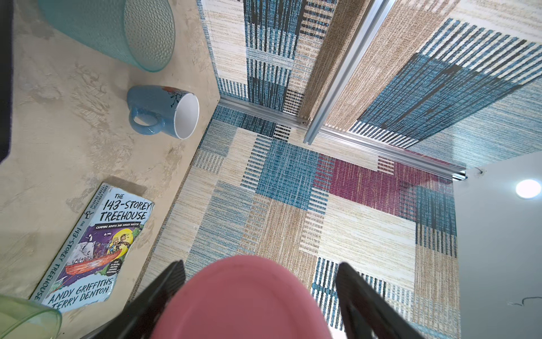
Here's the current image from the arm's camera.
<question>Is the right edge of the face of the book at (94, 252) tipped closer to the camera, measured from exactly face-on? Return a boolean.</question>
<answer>False</answer>
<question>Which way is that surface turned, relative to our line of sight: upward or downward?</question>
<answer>Down.</answer>
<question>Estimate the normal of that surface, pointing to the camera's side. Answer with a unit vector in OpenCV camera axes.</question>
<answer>x=0.95, y=0.28, z=-0.12</answer>
